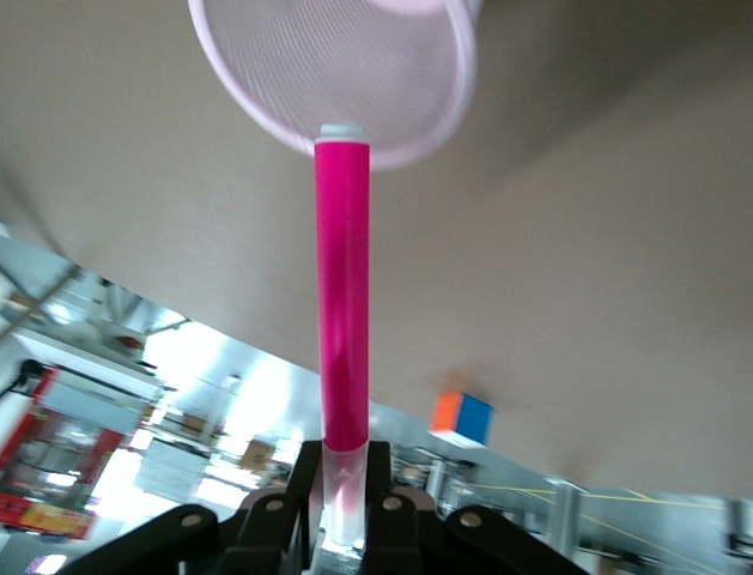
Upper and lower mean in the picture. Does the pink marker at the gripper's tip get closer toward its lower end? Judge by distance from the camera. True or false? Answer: false
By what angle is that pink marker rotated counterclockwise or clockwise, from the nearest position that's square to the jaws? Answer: 2° CW
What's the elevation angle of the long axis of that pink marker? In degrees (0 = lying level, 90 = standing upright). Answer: 42°
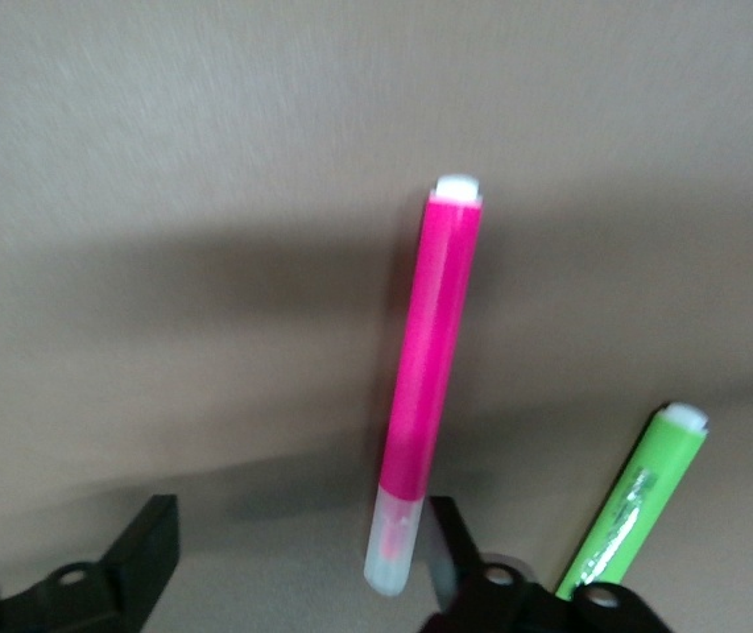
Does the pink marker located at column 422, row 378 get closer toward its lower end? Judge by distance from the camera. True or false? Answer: false
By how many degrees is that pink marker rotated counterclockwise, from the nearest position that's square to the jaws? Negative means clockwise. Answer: -9
